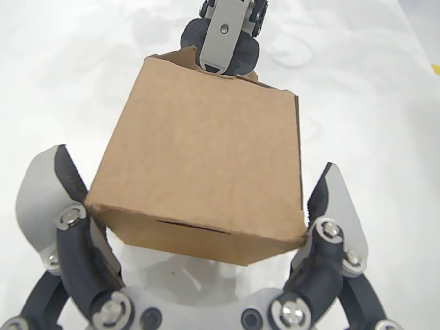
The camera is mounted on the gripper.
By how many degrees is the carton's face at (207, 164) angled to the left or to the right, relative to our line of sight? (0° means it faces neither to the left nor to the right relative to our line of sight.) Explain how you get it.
Normal (right, down, forward): [0.20, -0.42, -0.89]
Result: To the right by 10 degrees.

